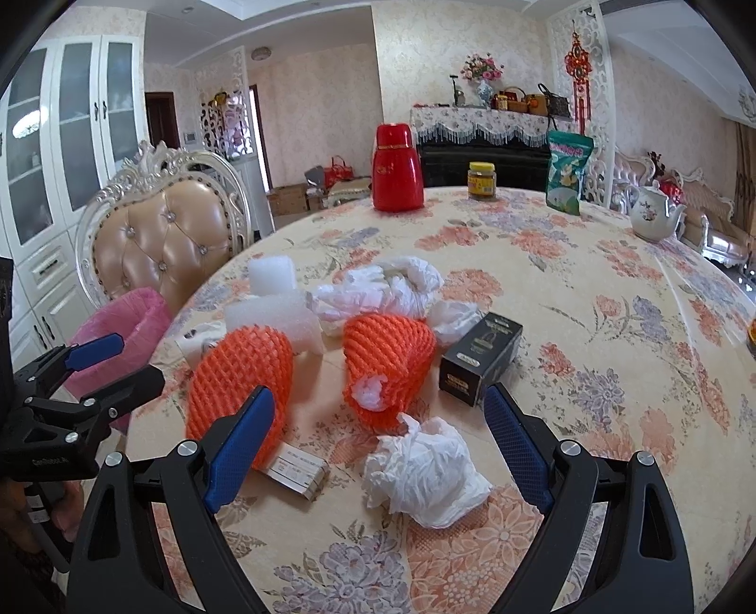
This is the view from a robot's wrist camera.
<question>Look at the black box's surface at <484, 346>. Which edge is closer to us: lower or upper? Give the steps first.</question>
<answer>Normal (right, down, forward): (-0.07, -0.83, -0.55)
Result: The lower edge.</answer>
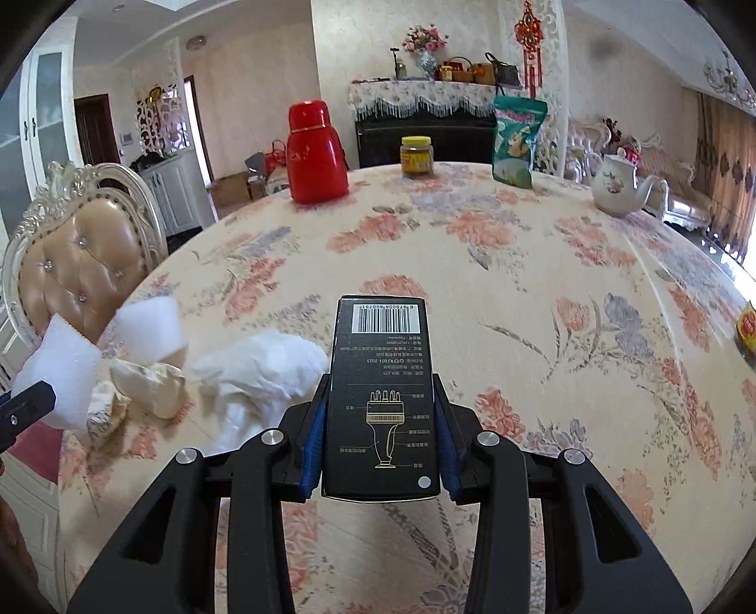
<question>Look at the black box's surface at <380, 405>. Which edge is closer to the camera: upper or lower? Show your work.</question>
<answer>Normal (right, down, forward): (-0.05, -0.64, -0.76)
Result: The lower edge.</answer>
